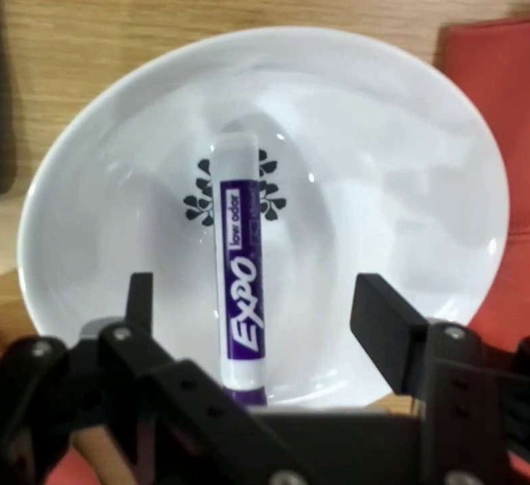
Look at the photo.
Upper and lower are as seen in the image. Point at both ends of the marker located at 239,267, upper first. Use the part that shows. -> 230,133 and 247,405
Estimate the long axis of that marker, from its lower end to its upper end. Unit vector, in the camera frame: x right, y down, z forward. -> (-0.06, -1.00, -0.02)
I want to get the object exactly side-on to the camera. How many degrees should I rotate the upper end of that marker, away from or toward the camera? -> turn it 4° away from the camera
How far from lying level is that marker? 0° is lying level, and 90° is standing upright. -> 28°
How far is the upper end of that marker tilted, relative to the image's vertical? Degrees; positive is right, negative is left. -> -4
